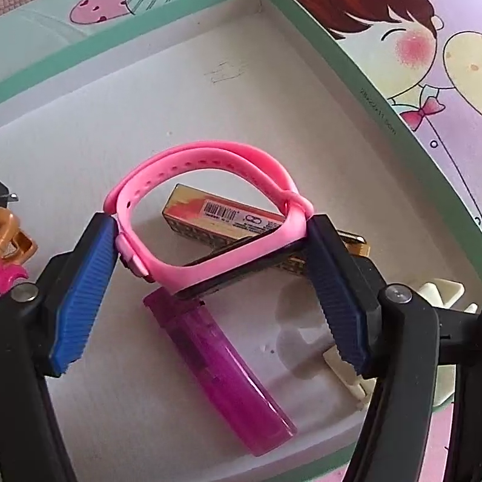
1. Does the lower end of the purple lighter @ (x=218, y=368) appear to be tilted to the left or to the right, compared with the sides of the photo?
Right.
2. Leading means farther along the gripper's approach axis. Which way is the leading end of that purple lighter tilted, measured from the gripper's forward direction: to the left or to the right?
Left.
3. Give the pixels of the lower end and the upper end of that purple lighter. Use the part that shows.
(x=278, y=446) and (x=163, y=285)
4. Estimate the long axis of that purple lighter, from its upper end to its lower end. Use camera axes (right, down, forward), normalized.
[0.57, 0.79, -0.22]
